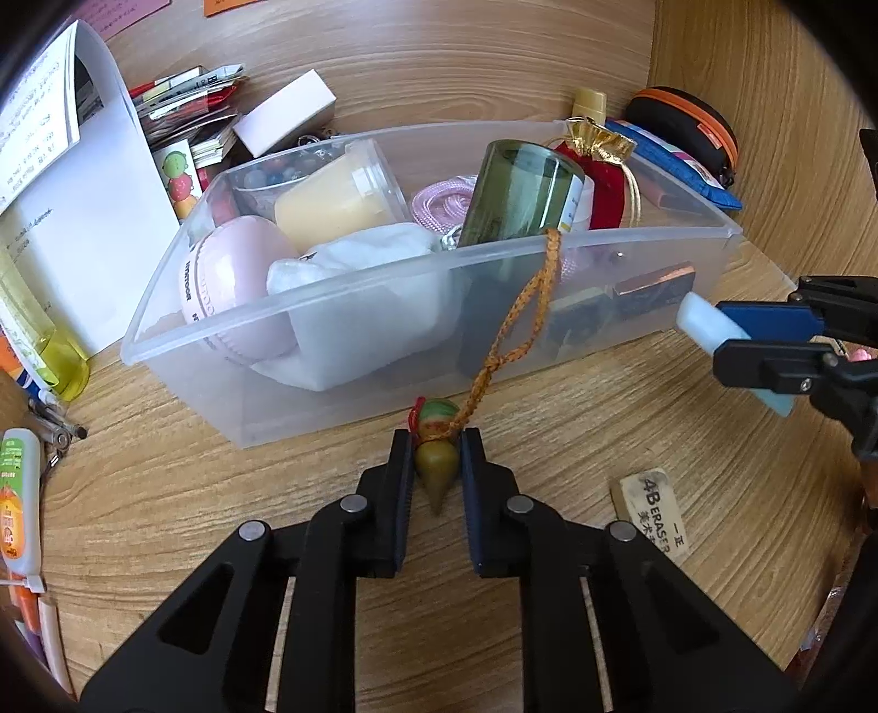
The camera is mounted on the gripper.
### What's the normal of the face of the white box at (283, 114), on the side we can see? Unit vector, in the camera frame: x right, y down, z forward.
x=0.33, y=0.55, z=-0.77

